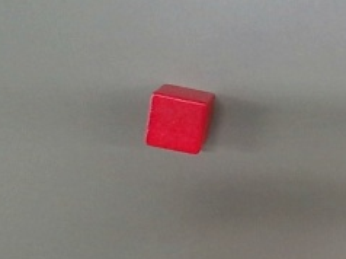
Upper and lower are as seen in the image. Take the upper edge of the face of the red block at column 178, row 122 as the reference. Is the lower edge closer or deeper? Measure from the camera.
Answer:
Deeper
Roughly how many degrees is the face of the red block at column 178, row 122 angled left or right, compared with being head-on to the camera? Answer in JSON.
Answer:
{"direction": "left", "degrees": 13}
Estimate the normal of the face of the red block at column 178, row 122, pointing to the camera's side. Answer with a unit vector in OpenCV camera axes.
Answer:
[-0.23, 0.30, -0.93]
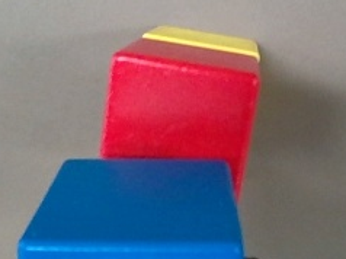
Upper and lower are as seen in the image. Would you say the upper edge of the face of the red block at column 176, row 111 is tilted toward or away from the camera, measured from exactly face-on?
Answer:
Toward
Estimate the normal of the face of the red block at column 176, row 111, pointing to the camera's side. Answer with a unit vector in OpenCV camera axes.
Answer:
[-0.13, 0.26, -0.96]
